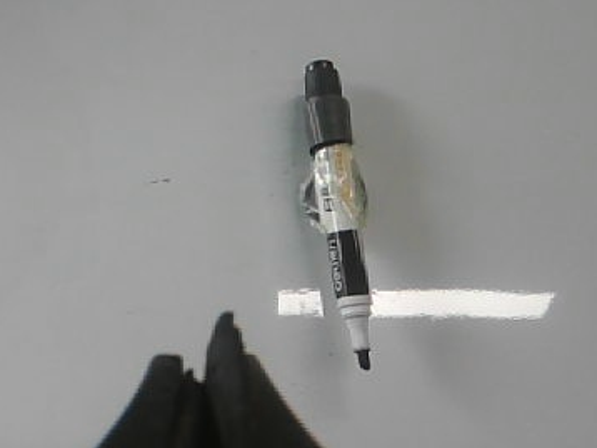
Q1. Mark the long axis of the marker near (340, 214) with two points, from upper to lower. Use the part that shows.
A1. (320, 59) and (361, 369)

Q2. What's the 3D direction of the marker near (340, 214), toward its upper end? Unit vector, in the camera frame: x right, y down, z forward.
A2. [-0.11, -0.97, 0.21]

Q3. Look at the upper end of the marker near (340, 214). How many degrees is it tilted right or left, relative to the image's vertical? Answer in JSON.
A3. {"direction": "left", "degrees": 7}

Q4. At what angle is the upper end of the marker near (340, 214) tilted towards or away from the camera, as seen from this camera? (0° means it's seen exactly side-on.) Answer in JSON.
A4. {"direction": "away", "degrees": 13}

